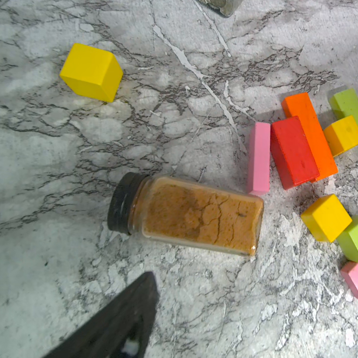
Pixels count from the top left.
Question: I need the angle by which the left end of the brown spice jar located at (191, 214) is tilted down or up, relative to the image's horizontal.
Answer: Up by 12 deg

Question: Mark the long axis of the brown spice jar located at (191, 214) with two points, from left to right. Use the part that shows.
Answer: (112, 198) and (260, 229)

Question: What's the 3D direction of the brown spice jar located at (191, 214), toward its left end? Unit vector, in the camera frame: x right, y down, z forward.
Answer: x=-0.96, y=-0.24, z=0.11

